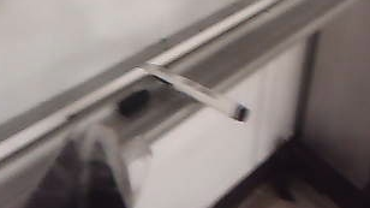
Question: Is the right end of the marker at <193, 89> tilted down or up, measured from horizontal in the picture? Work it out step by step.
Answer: Ends: right <247, 116>; left <142, 64>
Result: down

